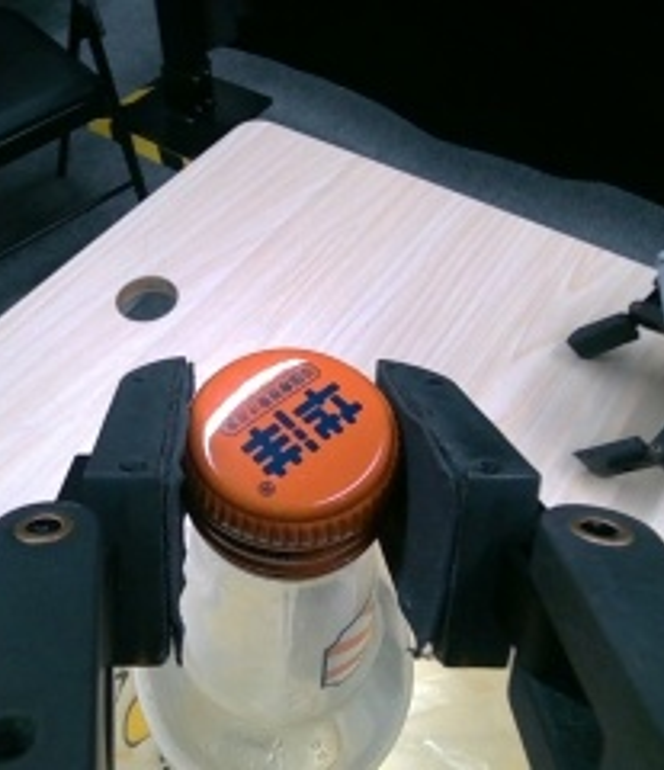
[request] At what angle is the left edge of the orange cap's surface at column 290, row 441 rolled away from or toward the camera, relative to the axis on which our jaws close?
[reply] 1° away
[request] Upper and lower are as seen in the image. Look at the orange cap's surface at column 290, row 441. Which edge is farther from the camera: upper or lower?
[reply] upper
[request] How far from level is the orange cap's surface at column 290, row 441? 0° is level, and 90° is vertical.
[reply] 6°
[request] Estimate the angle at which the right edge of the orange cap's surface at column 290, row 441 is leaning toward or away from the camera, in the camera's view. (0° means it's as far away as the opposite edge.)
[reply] 4° away
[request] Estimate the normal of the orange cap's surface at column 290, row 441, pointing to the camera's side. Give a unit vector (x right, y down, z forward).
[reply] (0.10, -0.65, -0.75)
